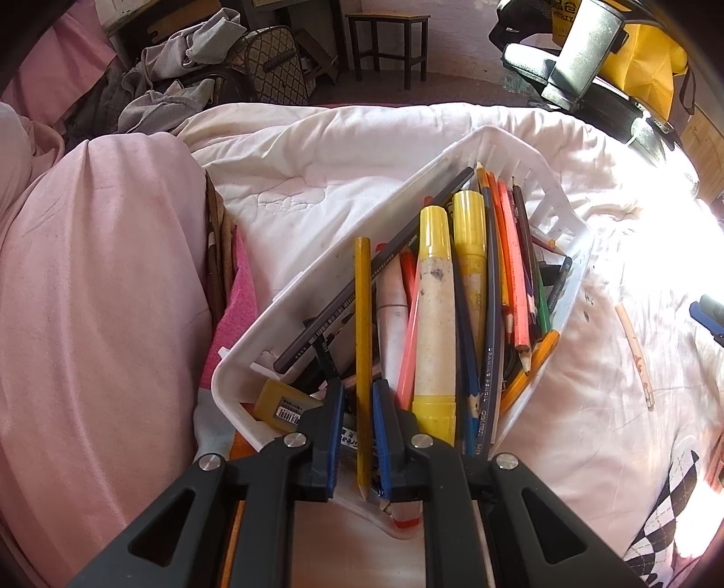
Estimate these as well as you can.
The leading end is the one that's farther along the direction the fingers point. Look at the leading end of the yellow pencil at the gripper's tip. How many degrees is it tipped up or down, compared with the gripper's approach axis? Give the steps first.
Ends: upper 362,237; lower 364,500
Axis, lower to upper (right, down, forward): (-0.01, -0.98, 0.18)
Fingers: (-0.03, -0.20, 0.98)
Result: Up by 68°
